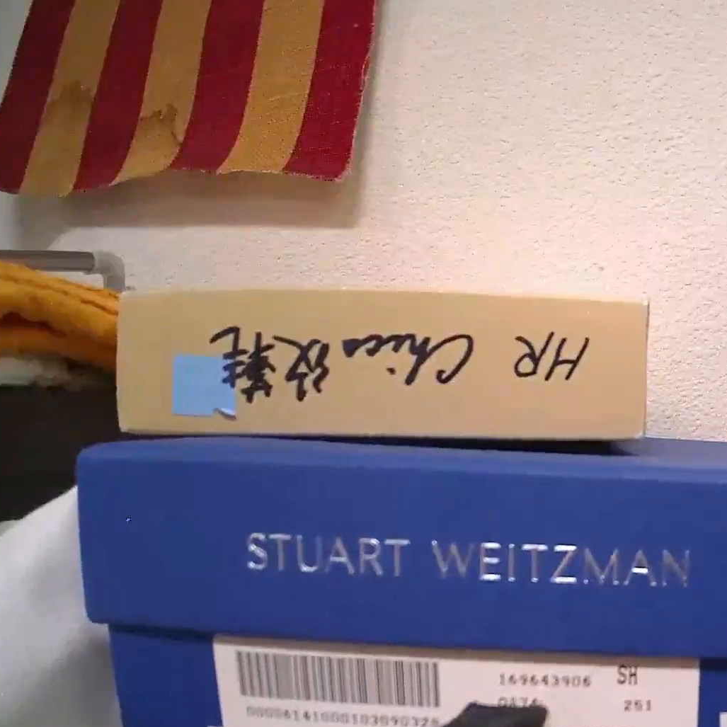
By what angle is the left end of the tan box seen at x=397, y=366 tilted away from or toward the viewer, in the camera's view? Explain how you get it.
Ends: left x=116, y=365; right x=645, y=379
Axis, right to left (right, down, forward): x=-0.94, y=-0.01, z=0.33
Result: Away by 19 degrees.
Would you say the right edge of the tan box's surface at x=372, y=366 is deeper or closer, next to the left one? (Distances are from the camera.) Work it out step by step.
Normal (right, down, forward): x=-0.34, y=0.00, z=-0.94
Result: Closer.
